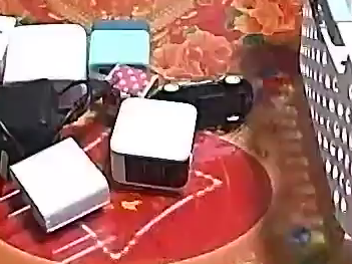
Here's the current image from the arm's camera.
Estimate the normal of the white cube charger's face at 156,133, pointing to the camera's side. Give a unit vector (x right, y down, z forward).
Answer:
x=0.03, y=-0.66, z=-0.75
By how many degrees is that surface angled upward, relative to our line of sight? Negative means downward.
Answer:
42
